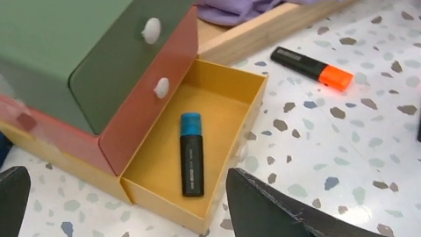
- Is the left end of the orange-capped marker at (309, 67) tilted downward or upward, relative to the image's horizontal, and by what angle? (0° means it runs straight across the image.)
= Up by 22°.
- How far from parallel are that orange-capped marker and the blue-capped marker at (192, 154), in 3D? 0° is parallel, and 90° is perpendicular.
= 50°.
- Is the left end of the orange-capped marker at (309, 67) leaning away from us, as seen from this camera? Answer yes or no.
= Yes.
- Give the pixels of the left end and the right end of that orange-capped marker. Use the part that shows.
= (272, 52) and (349, 83)
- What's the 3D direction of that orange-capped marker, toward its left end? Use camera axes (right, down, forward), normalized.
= x=-0.79, y=-0.47, z=0.39
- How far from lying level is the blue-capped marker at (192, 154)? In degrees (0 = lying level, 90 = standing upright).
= 4°.
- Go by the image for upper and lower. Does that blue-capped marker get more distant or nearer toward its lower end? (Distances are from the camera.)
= Nearer.
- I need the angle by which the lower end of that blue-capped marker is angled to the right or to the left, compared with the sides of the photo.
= Right by 2°.
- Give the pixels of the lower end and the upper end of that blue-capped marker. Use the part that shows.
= (193, 197) and (190, 112)
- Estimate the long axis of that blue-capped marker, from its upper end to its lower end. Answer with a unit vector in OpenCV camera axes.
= x=0.06, y=0.86, z=-0.51
